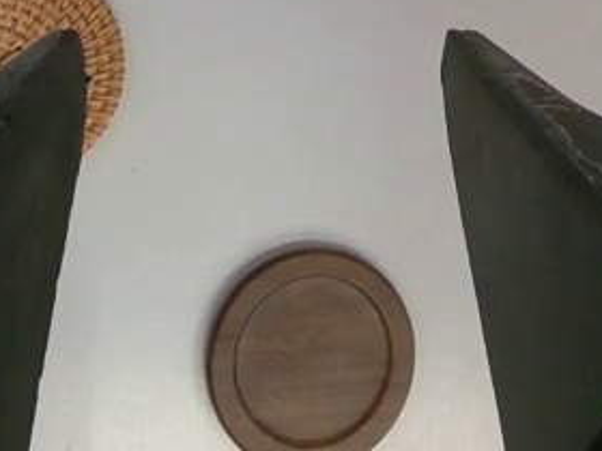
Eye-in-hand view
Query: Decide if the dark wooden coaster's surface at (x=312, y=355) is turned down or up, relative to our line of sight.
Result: Down.
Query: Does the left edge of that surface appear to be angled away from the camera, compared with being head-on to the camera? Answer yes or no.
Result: No.
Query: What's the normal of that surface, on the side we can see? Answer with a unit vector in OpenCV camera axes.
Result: (0.26, 0.15, -0.95)
